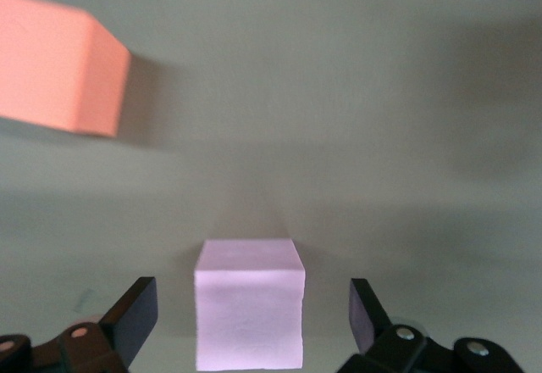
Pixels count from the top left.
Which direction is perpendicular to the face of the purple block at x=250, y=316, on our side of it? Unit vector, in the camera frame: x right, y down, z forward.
[0.08, 0.12, -0.99]

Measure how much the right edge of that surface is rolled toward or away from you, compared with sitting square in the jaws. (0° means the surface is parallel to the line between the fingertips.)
5 deg away.

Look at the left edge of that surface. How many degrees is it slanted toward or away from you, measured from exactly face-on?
1 deg toward.

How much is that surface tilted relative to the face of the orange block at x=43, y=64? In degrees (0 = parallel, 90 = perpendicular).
3 deg.

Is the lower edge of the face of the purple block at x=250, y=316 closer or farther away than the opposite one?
Farther away.

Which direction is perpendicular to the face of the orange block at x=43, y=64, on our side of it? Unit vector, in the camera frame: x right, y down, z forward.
[0.13, 0.11, -0.99]

